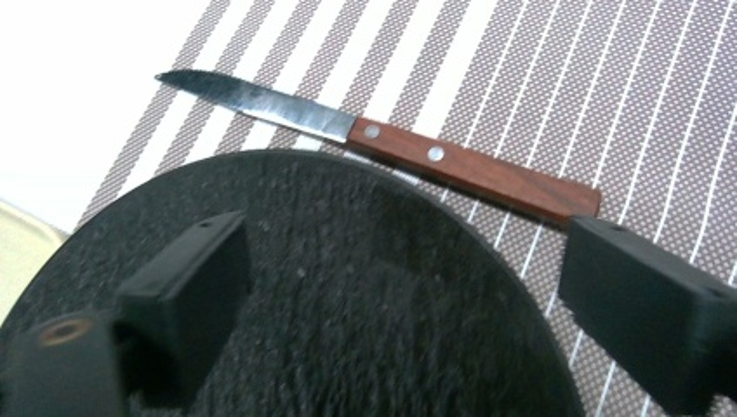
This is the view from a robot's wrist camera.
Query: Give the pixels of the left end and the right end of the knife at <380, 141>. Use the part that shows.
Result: <159, 68> and <595, 214>
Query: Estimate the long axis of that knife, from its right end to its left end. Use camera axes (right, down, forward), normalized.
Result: [-0.89, -0.35, 0.30]
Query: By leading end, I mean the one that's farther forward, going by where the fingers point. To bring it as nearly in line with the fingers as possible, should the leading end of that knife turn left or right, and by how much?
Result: turn it 66 degrees right
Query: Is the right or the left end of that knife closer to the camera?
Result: right
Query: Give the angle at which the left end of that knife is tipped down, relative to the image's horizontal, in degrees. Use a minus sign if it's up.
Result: -19
